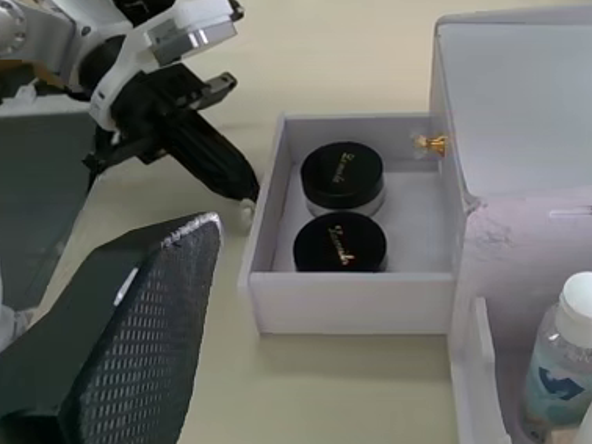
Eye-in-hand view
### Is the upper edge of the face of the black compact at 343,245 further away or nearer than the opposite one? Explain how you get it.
Normal (right, down, forward): (-0.16, -0.62, -0.77)
Result: further away

